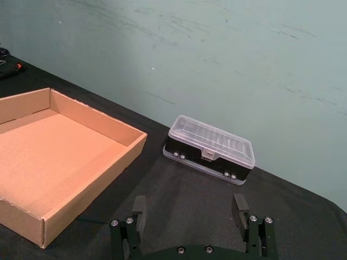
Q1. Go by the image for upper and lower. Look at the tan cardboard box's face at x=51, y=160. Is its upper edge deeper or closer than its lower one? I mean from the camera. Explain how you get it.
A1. Normal (right, down, forward): x=0.31, y=-0.84, z=-0.45
Result: deeper

